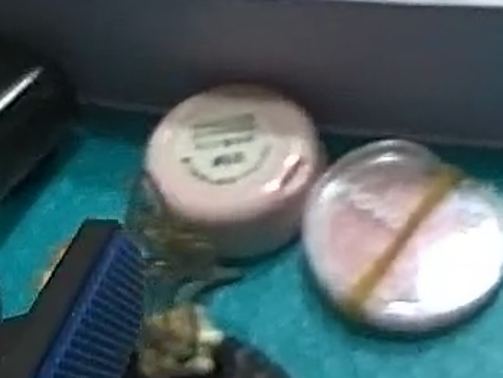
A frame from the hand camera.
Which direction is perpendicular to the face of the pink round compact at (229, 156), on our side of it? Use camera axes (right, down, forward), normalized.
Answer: (-0.21, -0.55, -0.81)
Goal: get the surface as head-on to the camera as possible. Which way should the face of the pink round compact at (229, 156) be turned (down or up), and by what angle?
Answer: turn it 36° down
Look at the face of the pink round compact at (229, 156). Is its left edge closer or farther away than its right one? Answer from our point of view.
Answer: farther away
